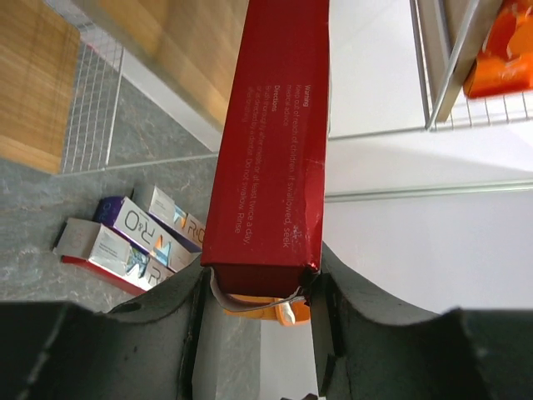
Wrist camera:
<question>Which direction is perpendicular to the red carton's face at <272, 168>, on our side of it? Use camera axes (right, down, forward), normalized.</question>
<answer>[-0.05, -0.41, -0.91]</answer>
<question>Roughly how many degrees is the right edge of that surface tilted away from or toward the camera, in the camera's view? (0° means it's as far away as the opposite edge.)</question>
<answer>toward by 2 degrees</answer>
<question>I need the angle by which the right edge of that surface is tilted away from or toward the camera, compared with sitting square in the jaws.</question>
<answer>toward by 2 degrees</answer>
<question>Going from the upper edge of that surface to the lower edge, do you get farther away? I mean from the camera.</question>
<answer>nope</answer>
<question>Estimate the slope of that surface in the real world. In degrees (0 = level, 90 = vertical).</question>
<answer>76 degrees</answer>
